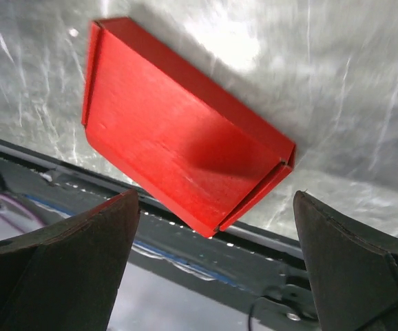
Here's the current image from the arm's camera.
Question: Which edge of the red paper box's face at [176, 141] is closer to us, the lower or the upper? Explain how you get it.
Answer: Normal (right, down, forward): (-0.46, 0.52, -0.72)
Result: the upper edge

